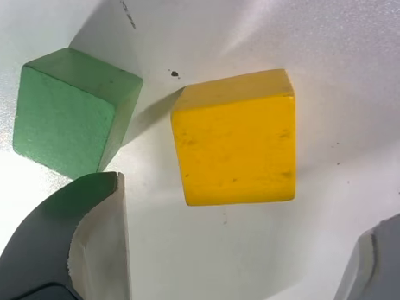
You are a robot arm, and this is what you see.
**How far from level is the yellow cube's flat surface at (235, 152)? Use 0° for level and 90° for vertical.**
3°

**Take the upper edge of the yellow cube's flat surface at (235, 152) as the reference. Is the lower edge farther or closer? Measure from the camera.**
farther

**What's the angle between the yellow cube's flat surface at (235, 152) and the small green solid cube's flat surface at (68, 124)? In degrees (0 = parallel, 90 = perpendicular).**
1°

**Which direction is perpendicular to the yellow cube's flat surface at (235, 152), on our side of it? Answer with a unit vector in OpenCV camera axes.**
[-0.12, 0.35, -0.93]

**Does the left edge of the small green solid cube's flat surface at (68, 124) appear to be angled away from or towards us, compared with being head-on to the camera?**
away

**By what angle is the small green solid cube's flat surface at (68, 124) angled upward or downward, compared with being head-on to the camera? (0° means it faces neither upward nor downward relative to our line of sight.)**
down by 19°

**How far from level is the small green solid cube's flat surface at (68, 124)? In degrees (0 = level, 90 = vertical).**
3°

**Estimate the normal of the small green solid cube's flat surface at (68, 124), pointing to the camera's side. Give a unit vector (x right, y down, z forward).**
[-0.14, 0.34, -0.93]

